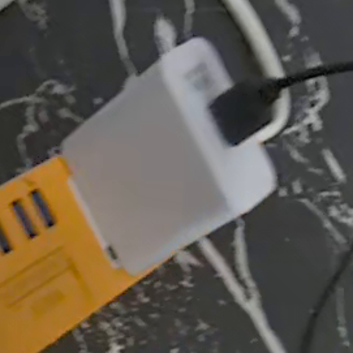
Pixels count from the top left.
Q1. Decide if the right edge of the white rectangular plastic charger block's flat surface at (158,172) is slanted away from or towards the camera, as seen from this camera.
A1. towards

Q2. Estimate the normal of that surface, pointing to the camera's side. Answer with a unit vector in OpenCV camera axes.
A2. [-0.50, 0.30, -0.81]

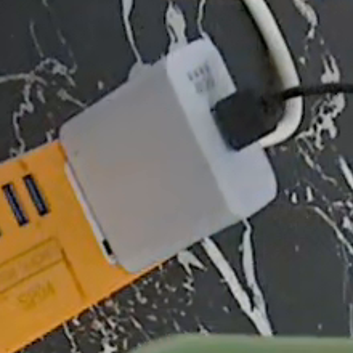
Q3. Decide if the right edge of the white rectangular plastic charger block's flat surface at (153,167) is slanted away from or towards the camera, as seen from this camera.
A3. towards

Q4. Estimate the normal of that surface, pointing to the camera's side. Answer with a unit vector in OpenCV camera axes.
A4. [-0.54, 0.27, -0.80]

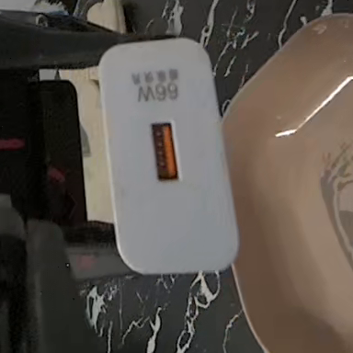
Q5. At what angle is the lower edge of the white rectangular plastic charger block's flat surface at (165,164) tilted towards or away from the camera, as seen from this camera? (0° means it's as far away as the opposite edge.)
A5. 7° away

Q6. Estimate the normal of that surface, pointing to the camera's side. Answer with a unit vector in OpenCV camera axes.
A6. [0.24, 0.13, -0.96]

